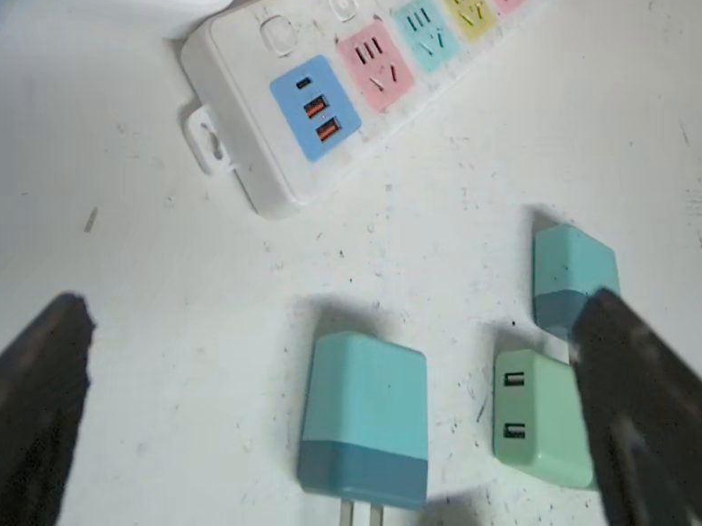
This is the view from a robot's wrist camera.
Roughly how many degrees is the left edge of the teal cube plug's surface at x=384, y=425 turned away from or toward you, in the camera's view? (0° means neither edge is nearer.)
40° toward
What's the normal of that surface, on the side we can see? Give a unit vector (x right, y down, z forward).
[0.60, -0.14, -0.79]
